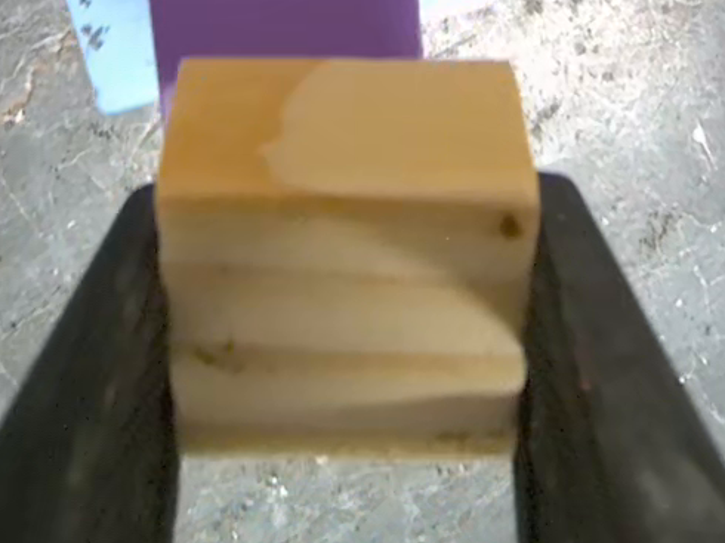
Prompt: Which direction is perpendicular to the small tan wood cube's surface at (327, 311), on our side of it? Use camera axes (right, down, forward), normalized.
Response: (-0.07, 0.65, -0.76)

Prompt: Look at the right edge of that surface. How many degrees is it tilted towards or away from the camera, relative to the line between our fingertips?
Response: towards by 5 degrees

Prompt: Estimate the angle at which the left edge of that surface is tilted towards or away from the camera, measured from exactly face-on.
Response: away by 7 degrees

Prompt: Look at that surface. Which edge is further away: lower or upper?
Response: lower

